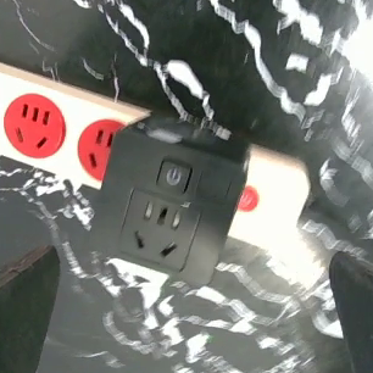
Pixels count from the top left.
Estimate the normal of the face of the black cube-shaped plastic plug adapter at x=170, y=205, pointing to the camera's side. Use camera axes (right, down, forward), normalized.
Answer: x=-0.15, y=0.23, z=-0.96
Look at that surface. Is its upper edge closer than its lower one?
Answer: yes
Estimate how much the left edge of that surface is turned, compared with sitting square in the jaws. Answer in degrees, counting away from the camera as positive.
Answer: 7
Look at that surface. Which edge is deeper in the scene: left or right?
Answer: the left edge
